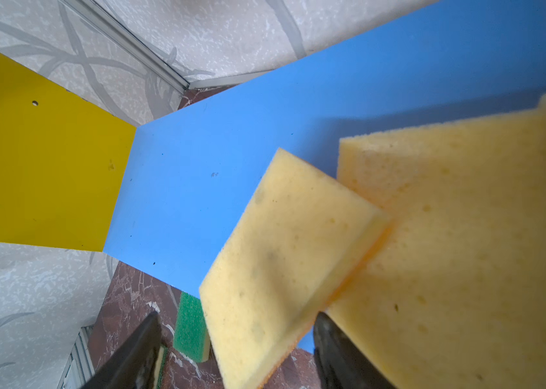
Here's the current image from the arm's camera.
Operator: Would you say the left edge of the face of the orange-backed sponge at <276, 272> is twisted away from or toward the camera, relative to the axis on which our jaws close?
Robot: Away
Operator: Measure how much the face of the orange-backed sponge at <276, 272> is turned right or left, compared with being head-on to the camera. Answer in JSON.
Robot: {"direction": "left", "degrees": 42}
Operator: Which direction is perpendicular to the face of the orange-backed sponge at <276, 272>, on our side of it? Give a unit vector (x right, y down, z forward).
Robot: [-0.68, -0.27, -0.69]
